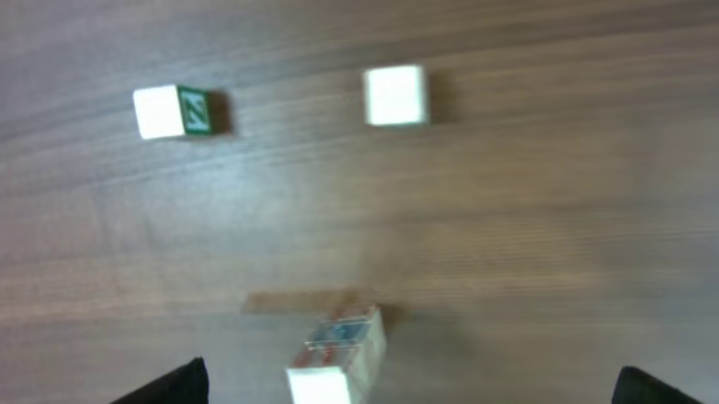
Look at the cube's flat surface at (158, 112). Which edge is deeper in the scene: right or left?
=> the left edge
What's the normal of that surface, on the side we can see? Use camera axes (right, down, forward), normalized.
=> (-0.26, 0.14, -0.96)
